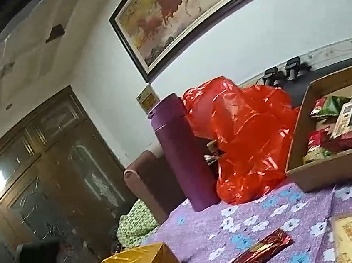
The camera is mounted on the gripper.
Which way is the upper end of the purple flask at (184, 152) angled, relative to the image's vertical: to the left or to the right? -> to the left
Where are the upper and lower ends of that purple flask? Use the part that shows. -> (160, 98) and (209, 206)
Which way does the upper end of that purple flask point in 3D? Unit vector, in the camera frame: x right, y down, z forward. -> (-0.43, -0.90, 0.06)
